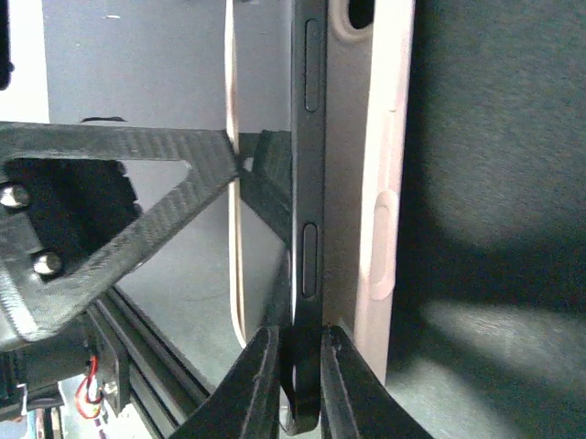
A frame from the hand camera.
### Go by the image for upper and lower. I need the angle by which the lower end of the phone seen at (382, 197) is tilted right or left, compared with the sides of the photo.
4 deg left

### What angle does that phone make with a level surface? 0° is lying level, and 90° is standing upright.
1 deg

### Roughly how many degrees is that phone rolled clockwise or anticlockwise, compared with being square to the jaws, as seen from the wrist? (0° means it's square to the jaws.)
2 deg clockwise

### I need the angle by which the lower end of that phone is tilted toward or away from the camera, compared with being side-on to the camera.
5 deg away from the camera

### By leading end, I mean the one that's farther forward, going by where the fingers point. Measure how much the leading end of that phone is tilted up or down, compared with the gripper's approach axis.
73 deg up

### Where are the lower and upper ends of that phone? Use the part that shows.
(368, 380) and (394, 0)

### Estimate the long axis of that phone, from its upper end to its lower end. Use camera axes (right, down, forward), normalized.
x=-0.03, y=0.99, z=0.14

